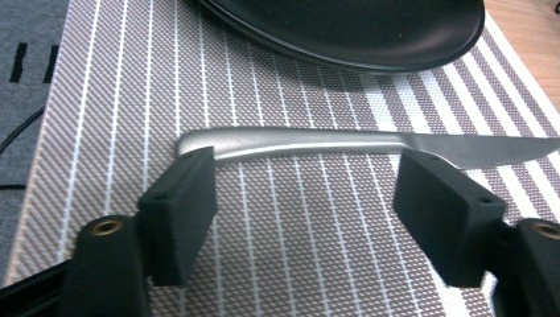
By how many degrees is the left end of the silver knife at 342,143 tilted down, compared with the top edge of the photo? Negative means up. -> -2
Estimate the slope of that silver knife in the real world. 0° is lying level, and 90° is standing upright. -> 1°
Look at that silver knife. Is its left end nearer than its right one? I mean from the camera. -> yes
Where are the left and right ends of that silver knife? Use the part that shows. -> 175,138 and 559,150
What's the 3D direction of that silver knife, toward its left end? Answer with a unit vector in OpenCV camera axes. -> [-0.97, -0.02, -0.24]
